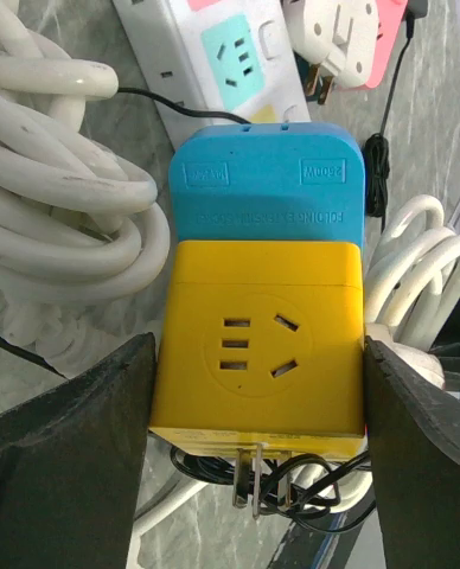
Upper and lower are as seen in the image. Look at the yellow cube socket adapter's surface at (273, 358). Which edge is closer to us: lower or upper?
lower
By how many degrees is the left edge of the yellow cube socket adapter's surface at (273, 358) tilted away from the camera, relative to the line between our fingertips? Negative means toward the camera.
0
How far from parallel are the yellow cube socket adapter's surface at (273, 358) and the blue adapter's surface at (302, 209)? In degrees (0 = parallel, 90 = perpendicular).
36°
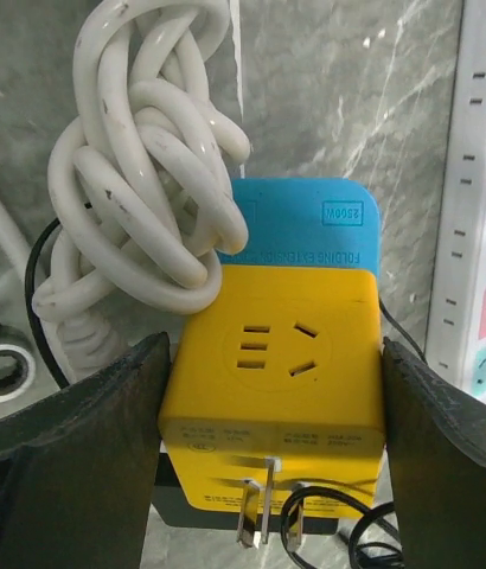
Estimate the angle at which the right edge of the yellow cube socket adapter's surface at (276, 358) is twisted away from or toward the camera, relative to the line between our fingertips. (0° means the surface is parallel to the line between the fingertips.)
toward by 1°
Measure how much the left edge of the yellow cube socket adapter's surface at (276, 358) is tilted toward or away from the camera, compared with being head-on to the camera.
away by 3°
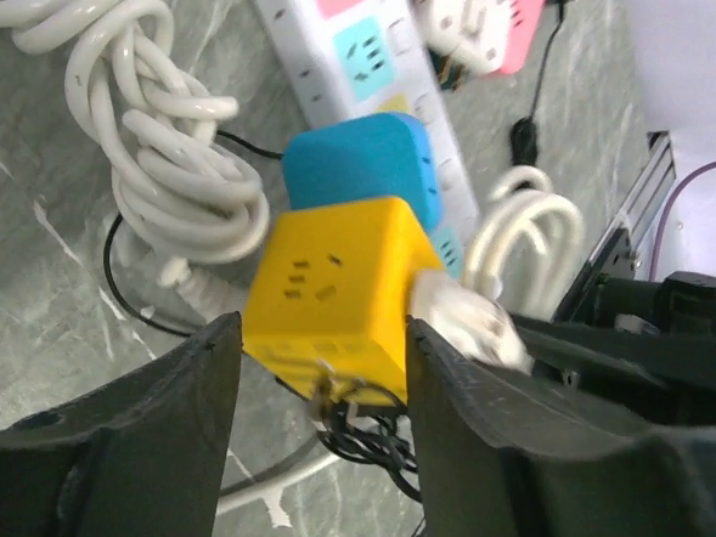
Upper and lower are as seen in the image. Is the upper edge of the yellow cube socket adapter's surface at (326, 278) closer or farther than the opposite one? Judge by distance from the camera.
farther
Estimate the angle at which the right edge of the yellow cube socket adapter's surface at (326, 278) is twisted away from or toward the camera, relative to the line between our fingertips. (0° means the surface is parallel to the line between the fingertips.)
toward by 21°
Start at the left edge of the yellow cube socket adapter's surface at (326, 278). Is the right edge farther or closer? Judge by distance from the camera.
closer
